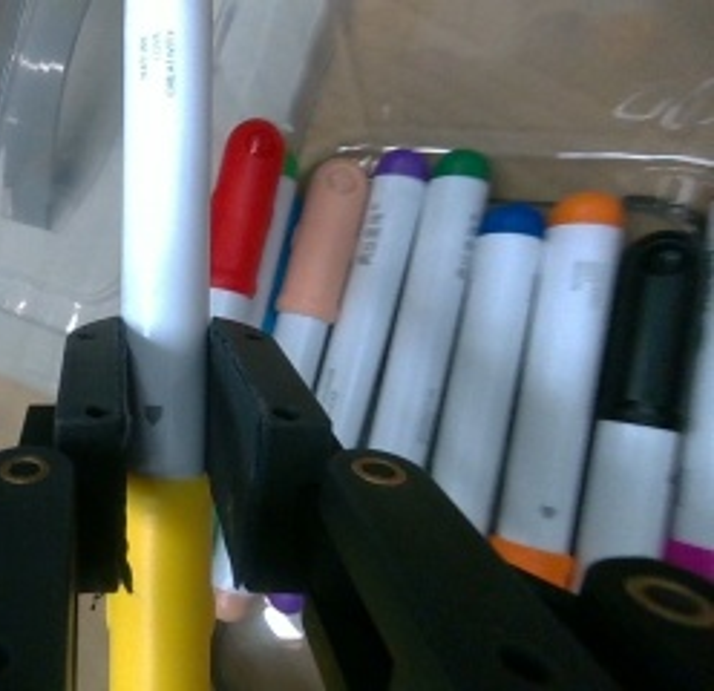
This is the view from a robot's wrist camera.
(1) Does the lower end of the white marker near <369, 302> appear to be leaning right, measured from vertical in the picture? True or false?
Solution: False.
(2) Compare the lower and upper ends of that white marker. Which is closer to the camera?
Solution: Lower.
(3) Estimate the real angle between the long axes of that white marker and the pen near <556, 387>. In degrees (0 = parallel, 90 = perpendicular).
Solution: 5 deg.
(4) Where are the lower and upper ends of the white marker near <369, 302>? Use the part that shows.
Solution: <329, 442> and <411, 151>
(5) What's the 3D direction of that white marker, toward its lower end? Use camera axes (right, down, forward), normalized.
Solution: [-0.25, 0.96, -0.10]
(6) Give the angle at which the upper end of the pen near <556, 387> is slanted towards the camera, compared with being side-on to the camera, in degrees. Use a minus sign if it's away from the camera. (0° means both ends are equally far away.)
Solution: -6
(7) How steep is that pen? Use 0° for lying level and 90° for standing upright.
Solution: 1 deg.
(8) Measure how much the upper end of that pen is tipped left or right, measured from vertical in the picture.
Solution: Right by 9 deg.
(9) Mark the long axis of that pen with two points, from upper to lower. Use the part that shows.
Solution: <587, 194> and <525, 576>
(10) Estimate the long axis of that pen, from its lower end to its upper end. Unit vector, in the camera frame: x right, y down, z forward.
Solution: [0.17, -0.98, 0.12]
